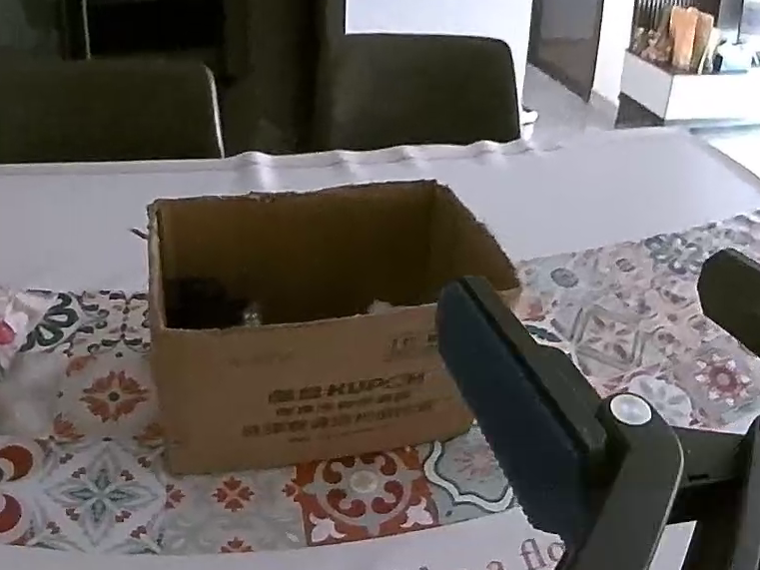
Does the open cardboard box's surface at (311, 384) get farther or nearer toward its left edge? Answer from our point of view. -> nearer
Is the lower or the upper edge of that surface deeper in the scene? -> the lower edge
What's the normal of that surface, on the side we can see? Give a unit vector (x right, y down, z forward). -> [0.30, 0.62, -0.72]
